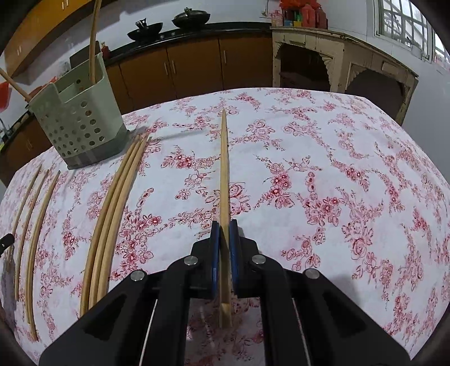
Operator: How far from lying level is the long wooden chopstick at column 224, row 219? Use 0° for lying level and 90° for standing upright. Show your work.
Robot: Ends: upper column 224, row 109; lower column 225, row 328
Axis, lower to upper (right, down, forward): [0.00, -0.76, 0.65]
Up: [-0.07, -0.64, -0.76]
Result: 0 degrees
